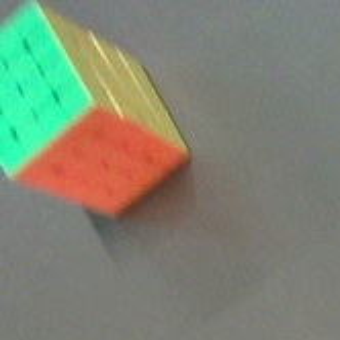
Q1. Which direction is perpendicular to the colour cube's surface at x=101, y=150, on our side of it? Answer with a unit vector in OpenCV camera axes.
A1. x=0.32, y=0.73, z=-0.60

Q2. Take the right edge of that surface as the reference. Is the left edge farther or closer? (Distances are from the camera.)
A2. closer

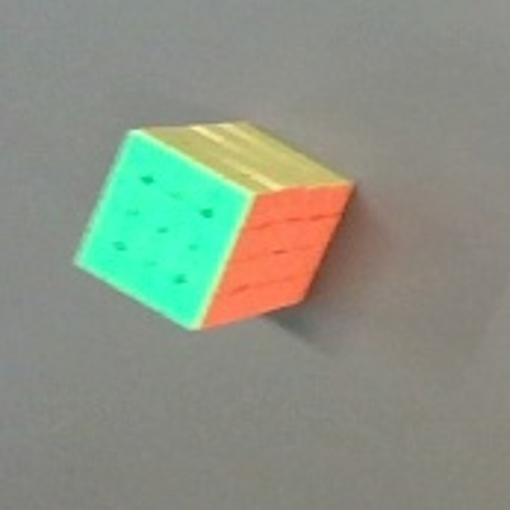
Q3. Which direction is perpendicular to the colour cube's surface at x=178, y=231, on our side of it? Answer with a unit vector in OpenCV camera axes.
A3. x=-0.62, y=0.14, z=-0.77

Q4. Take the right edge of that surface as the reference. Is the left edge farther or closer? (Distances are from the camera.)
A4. farther

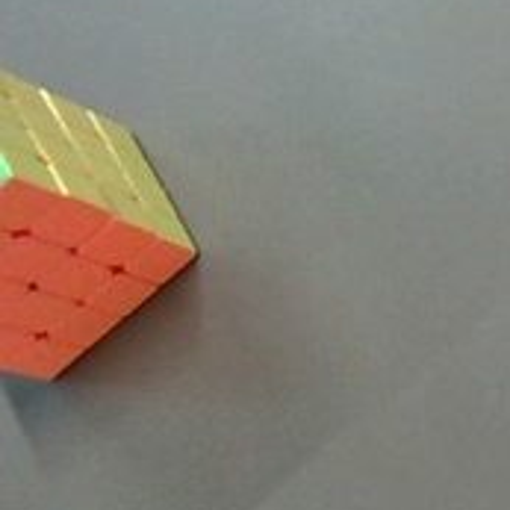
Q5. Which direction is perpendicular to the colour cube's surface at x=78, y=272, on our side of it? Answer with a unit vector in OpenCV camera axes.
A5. x=0.32, y=0.66, z=-0.68

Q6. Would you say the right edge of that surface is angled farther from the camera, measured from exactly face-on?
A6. yep

